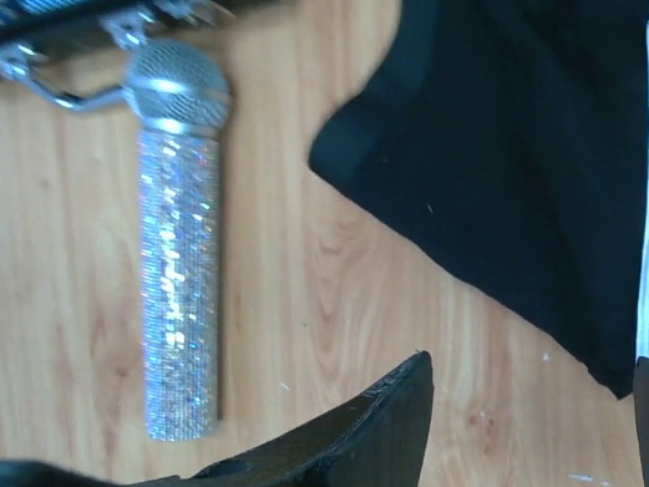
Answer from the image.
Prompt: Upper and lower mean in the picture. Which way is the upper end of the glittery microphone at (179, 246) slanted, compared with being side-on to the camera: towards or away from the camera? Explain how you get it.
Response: Ends: upper (177, 41); lower (182, 440)
Axis, lower to upper (right, down, forward): x=0.06, y=-0.99, z=-0.13
Result: Towards

